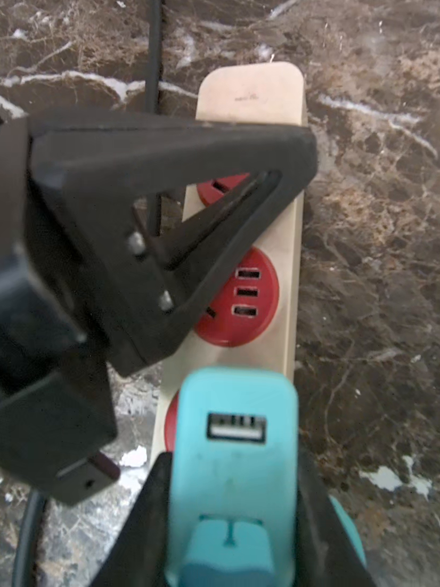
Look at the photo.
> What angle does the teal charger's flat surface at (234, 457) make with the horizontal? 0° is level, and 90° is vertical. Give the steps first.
Normal (right, down, forward): [-0.01, -0.23, -0.97]
Up: [-0.21, -0.17, -0.96]
Result: 12°.
